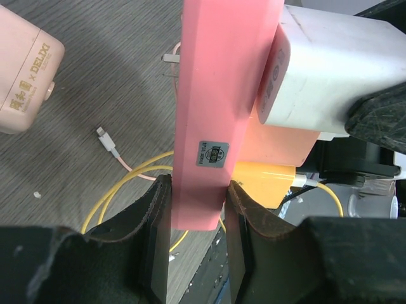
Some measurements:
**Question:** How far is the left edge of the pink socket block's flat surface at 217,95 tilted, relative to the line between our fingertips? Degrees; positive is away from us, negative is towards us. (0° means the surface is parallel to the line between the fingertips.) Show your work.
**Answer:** Normal (right, down, forward): [0.02, 0.65, -0.76]
Line between the fingertips: [1.00, 0.00, 0.01]
Result: 0

